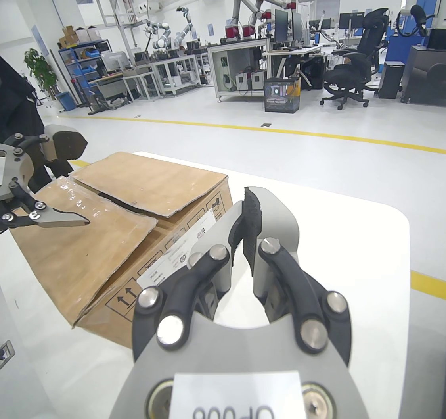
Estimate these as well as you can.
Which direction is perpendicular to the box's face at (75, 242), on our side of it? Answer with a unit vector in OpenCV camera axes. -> [-0.18, -0.70, -0.69]
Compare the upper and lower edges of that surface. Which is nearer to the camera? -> Lower
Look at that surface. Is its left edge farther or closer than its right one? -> Farther
